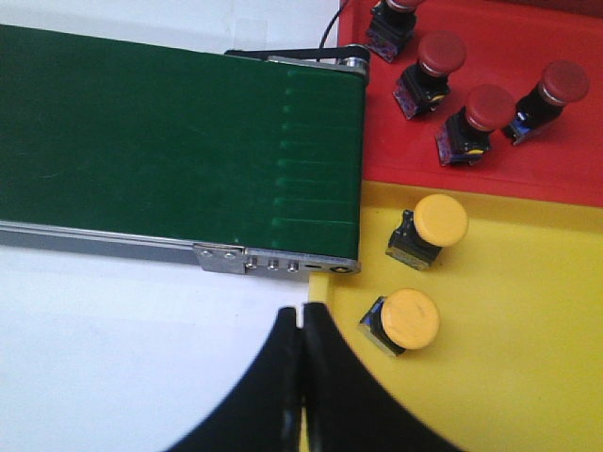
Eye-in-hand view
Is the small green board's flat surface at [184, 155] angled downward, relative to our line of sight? No.
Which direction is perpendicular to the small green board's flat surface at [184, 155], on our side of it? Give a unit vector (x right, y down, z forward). x=0.11, y=-0.29, z=-0.95
